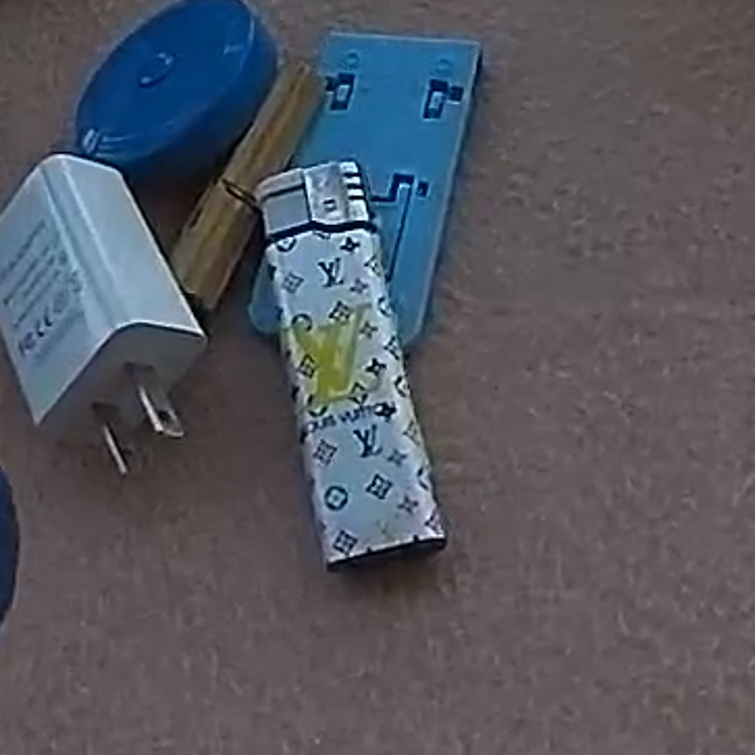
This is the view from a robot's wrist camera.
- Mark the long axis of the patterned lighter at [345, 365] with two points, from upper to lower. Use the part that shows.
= [305, 168] and [389, 560]
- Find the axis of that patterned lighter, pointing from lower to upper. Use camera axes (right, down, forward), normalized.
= [-0.20, -0.91, 0.36]
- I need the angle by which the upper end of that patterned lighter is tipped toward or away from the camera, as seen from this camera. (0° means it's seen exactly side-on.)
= 23 degrees away from the camera
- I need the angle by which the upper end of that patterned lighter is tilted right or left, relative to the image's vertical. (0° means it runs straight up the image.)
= 12 degrees left
